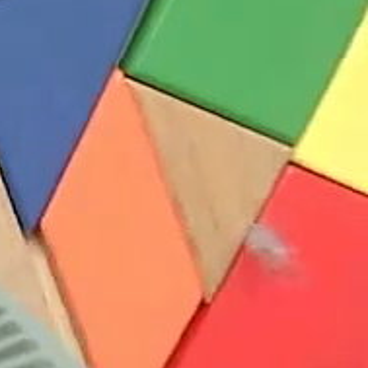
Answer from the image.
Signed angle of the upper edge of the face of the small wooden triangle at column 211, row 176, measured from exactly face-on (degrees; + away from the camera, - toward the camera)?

-10

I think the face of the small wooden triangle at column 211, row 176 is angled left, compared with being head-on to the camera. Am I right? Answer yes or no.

no

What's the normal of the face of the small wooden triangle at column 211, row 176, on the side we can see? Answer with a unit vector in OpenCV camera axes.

x=0.37, y=0.17, z=-0.91

